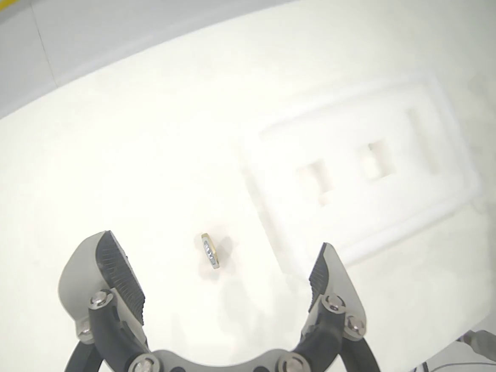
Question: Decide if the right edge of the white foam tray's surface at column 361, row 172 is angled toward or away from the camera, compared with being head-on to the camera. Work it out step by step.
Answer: Normal (right, down, forward): (0.17, -0.22, -0.96)
Result: away

